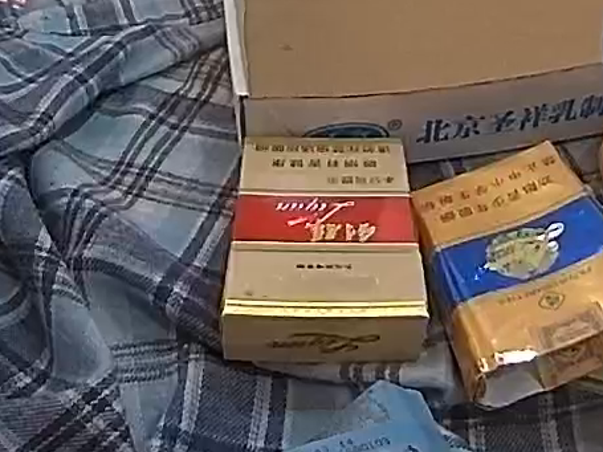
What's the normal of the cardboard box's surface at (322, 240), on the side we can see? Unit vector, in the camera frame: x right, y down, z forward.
[0.04, -0.74, -0.67]
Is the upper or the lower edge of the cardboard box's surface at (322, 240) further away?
Upper.
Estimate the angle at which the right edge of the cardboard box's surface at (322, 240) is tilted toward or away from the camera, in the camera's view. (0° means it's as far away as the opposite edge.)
4° away.
